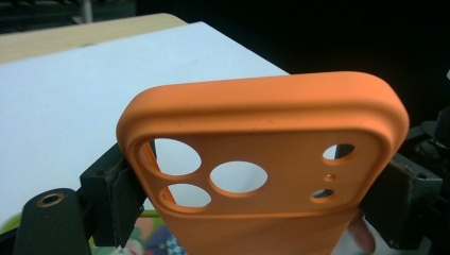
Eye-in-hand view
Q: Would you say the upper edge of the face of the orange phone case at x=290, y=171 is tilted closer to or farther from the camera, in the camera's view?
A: closer to the camera
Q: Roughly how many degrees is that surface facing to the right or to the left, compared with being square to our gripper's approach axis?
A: 3 degrees to the left
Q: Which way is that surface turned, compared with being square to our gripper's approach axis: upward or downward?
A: downward
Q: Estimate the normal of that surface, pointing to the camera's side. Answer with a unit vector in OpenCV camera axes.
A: [-0.04, 0.66, -0.75]
